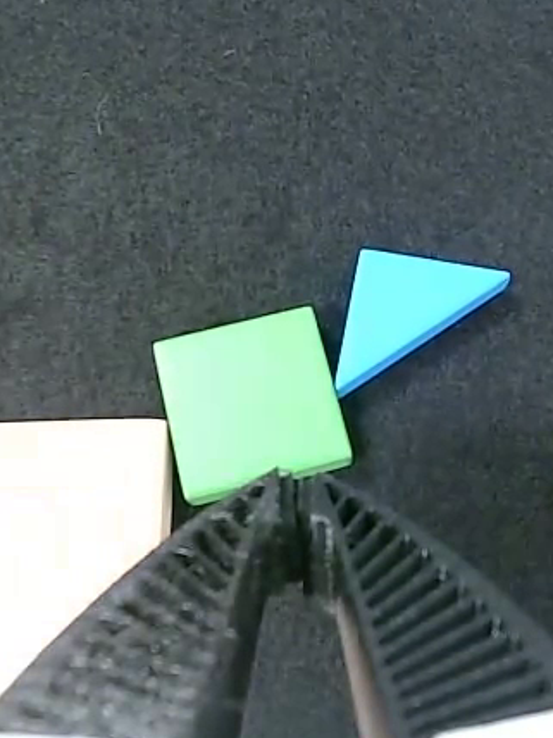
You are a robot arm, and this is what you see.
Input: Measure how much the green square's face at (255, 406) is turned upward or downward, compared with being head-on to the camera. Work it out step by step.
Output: Normal (right, down, forward): (-0.10, -0.32, -0.94)
Result: 16 degrees up
